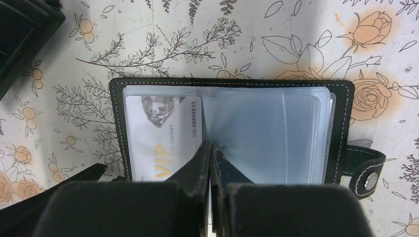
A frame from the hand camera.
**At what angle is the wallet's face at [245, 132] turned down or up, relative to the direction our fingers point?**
Up by 36°

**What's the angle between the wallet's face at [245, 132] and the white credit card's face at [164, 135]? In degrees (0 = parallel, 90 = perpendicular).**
1°

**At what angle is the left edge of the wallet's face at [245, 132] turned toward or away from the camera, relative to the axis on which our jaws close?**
Away by 10°

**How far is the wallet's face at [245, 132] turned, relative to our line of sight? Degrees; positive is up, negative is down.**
-17

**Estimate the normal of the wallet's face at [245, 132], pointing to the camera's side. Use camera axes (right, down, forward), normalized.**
(-0.19, 0.23, -0.95)

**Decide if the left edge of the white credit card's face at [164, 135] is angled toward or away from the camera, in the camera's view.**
Away

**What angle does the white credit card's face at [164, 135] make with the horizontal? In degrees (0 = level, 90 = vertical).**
0°

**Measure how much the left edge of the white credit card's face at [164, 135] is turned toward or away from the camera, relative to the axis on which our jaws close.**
Away by 10°

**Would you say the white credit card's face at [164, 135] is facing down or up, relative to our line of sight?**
Down

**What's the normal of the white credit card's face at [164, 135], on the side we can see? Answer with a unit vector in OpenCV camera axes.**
(-0.20, 0.24, -0.95)

